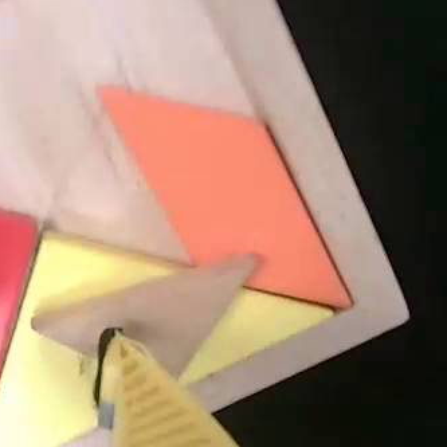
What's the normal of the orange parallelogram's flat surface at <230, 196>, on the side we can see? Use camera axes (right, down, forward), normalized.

[0.25, 0.26, -0.93]

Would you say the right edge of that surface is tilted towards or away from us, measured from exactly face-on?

away

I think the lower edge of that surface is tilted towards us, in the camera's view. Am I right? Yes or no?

no

